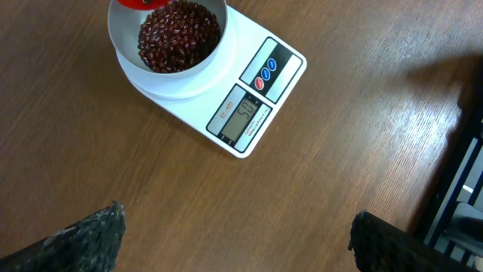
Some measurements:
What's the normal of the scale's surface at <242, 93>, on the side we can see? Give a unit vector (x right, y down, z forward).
x=0.09, y=-0.05, z=-0.99

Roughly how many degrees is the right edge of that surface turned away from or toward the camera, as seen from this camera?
6 degrees away from the camera

